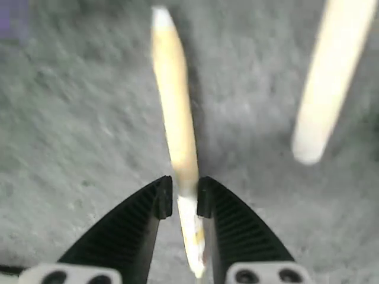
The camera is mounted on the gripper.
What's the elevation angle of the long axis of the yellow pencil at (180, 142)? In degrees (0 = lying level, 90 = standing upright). 3°
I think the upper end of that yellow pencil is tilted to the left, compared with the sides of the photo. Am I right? yes
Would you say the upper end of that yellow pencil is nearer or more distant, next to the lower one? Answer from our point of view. nearer
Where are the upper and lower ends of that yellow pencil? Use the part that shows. (161, 5) and (200, 279)
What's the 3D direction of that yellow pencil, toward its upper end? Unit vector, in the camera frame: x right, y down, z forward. [-0.11, -0.87, -0.49]
